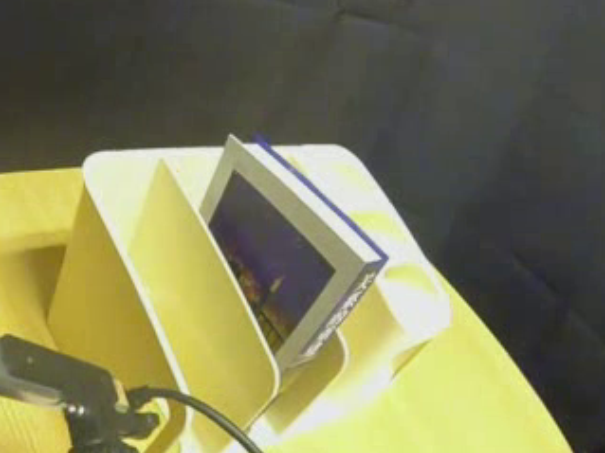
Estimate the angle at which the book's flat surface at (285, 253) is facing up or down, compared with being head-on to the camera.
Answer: Down by 7°.
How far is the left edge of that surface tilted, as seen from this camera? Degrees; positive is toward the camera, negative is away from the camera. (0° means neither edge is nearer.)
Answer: -46
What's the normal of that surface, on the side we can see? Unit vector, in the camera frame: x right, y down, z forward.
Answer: x=-0.69, y=0.06, z=-0.72
